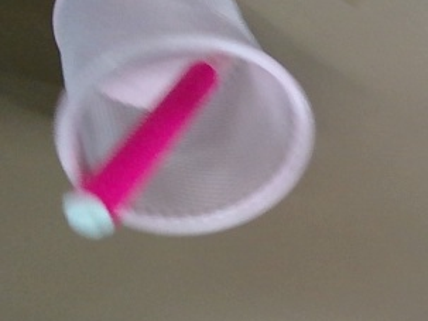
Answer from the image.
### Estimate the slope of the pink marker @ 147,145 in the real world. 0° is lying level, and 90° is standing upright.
53 degrees

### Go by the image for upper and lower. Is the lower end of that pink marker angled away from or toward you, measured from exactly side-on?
Toward

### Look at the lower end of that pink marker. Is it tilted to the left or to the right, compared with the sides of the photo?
Left

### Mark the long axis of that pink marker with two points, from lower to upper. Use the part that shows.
77,232 and 212,65

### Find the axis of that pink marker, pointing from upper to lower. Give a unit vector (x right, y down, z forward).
(-0.42, 0.66, -0.62)

